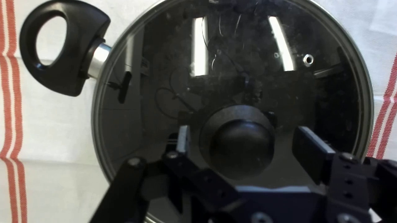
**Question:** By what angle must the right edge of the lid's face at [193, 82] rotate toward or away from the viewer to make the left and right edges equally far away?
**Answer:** turn it away from the viewer by 7°

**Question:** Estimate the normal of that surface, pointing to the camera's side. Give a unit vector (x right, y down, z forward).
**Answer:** (-0.10, 0.22, -0.97)

